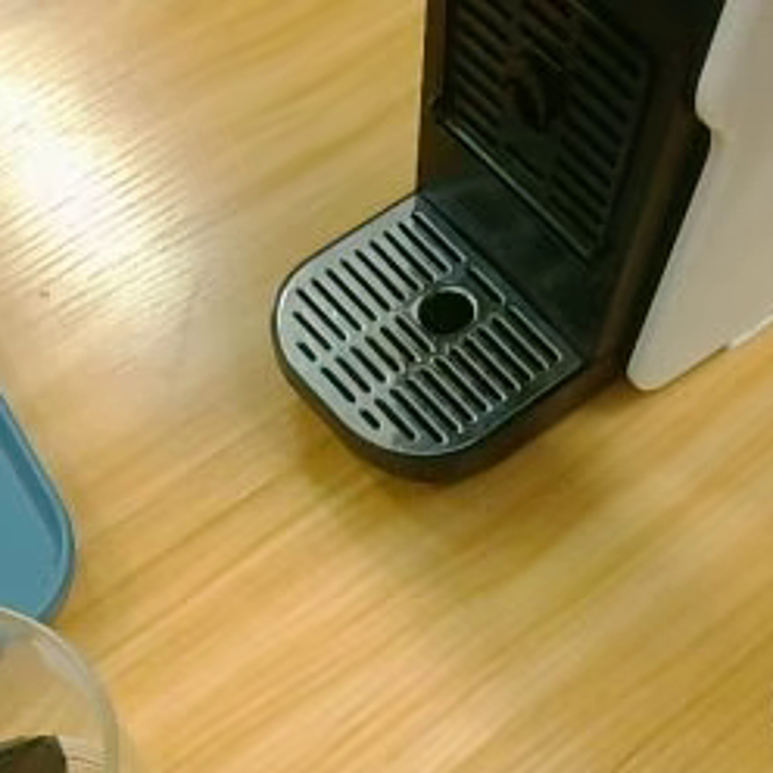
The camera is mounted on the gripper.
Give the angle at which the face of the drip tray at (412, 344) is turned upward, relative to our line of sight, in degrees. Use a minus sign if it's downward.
40
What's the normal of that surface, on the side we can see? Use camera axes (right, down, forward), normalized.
[0.05, -0.61, -0.79]
